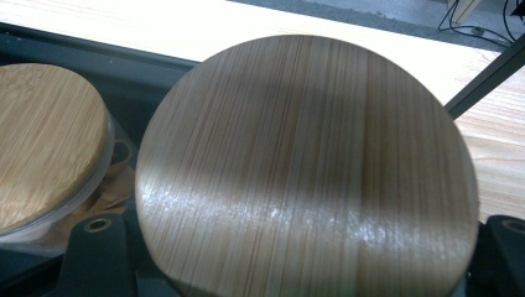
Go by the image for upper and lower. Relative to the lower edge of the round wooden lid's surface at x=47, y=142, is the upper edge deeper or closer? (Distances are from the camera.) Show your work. Normal (right, down, forward): (0.06, -0.46, -0.89)
Result: Deeper.
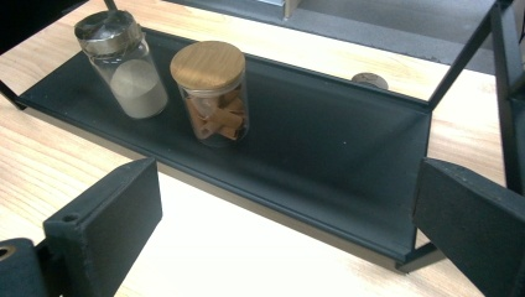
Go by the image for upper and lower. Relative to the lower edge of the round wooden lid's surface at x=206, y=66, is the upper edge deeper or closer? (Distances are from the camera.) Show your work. Normal (right, down, forward): (-0.02, -0.57, -0.82)
Result: Deeper.
